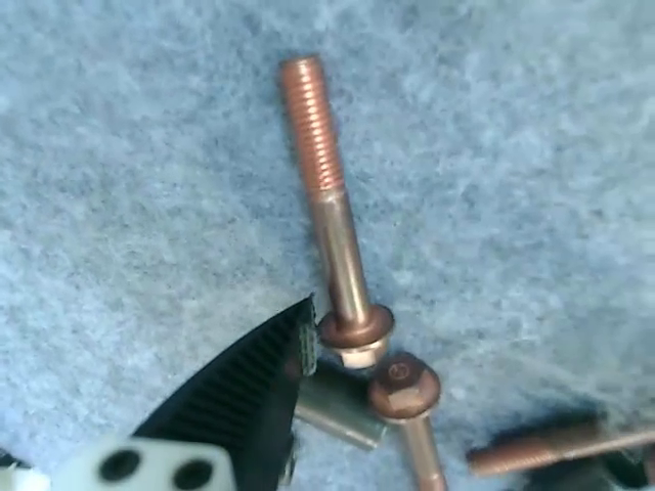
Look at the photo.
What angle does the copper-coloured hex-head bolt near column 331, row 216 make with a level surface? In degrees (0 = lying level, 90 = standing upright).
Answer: 4 degrees
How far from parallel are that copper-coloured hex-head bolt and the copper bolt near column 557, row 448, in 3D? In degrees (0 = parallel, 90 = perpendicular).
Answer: 65 degrees
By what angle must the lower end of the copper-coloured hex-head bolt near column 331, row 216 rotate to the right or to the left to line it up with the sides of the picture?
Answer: turn it 12 degrees left
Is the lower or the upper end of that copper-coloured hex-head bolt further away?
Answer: lower
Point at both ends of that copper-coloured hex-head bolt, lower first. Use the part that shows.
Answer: column 363, row 367 and column 298, row 57
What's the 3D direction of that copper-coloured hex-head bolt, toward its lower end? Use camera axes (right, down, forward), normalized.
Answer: x=0.20, y=0.90, z=0.39
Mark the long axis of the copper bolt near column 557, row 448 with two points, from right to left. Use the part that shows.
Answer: column 654, row 429 and column 468, row 463
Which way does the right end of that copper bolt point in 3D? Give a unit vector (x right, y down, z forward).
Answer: x=0.74, y=-0.41, z=-0.54
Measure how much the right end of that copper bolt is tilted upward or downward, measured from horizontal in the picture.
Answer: 10 degrees up
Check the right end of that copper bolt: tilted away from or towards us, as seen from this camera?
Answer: towards
